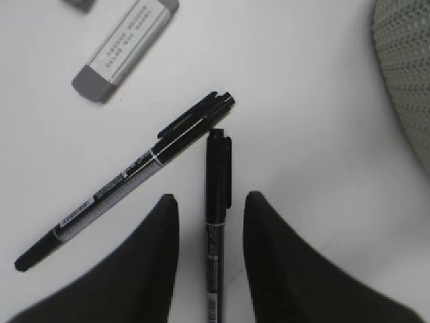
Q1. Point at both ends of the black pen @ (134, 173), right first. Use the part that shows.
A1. (229, 93) and (18, 270)

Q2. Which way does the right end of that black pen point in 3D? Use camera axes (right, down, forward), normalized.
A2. [0.77, -0.64, -0.05]

